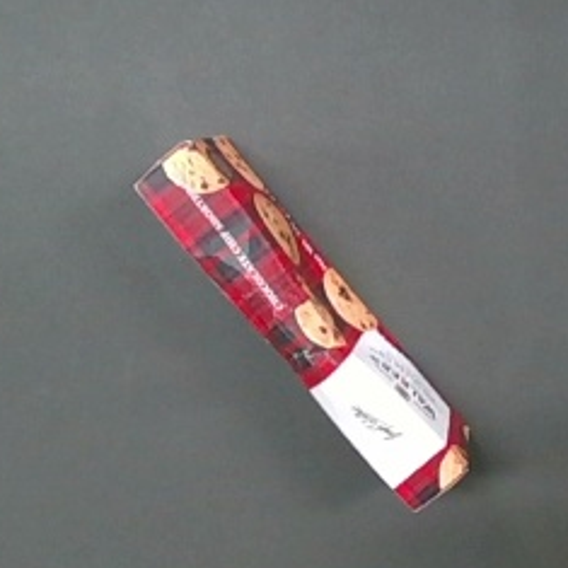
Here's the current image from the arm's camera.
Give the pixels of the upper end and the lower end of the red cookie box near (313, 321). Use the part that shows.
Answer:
(170, 151) and (451, 487)
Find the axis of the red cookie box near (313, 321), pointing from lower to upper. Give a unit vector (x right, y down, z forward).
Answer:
x=-0.64, y=-0.77, z=0.03
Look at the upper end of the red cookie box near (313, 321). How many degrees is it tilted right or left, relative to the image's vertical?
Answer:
40° left.
